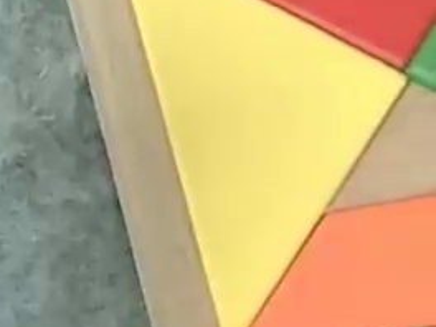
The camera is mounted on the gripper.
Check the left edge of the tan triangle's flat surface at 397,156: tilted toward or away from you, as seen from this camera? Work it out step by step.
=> Normal (right, down, forward): [0.26, -0.39, -0.88]
Result: Toward me.
